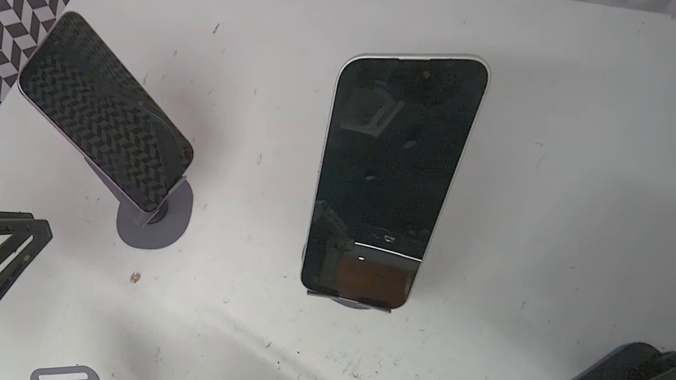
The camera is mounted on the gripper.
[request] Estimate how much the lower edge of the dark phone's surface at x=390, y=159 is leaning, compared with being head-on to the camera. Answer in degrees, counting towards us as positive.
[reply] -16
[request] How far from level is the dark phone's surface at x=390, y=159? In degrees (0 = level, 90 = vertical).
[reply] 49°
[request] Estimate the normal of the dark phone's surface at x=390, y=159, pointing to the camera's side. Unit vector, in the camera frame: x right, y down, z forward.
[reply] [0.00, 0.33, -0.95]
